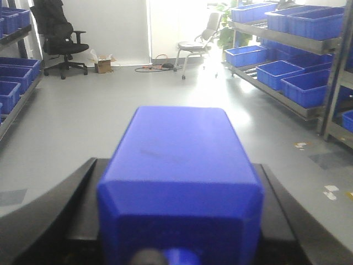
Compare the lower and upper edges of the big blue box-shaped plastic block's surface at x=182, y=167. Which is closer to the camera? lower
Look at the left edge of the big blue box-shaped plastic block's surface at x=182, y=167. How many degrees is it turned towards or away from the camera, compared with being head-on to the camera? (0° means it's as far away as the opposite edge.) 3 deg towards
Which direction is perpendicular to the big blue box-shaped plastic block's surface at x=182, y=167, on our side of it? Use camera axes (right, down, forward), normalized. [0.02, -0.87, -0.49]
